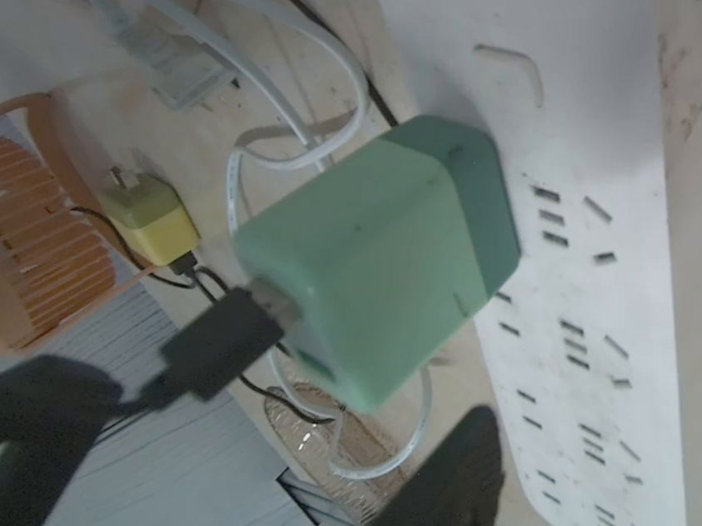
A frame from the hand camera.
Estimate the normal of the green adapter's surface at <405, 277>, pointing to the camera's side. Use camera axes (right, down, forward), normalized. [0.51, 0.38, -0.77]
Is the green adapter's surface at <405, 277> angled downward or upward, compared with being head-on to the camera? down
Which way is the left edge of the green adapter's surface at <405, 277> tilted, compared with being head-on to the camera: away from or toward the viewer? toward
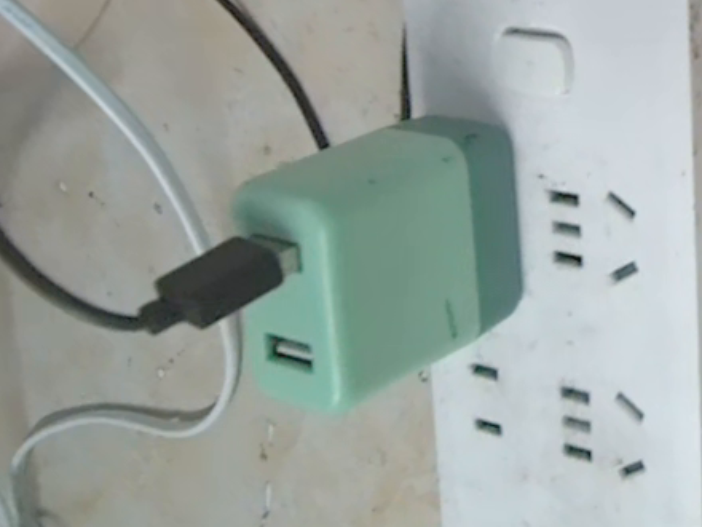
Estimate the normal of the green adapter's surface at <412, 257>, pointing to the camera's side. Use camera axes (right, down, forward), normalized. [0.58, 0.24, -0.78]
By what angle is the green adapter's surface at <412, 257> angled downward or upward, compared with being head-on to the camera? 17 degrees down
